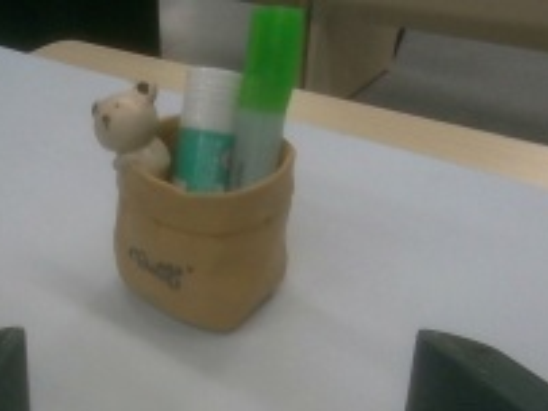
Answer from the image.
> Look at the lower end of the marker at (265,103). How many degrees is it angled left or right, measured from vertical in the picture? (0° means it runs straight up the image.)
10 degrees left
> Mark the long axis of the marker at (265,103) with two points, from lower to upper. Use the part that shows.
(249,190) and (283,6)
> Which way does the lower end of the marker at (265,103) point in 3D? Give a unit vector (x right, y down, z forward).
(-0.18, 0.97, 0.15)
